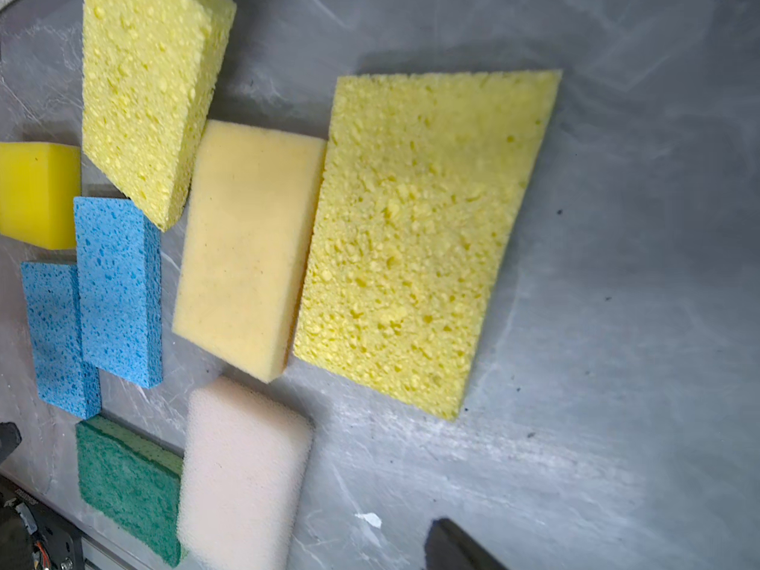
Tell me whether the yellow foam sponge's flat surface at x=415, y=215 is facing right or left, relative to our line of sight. left
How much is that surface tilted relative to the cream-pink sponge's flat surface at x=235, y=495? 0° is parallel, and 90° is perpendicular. 2 degrees
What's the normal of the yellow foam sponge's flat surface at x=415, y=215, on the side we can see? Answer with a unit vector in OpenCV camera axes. x=-0.30, y=0.15, z=-0.94
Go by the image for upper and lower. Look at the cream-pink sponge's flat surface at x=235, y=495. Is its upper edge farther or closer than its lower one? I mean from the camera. closer
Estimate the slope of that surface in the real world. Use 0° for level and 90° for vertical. 1 degree
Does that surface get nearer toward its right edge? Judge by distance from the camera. yes
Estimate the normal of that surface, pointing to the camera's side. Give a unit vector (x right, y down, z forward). x=-0.28, y=0.12, z=-0.95
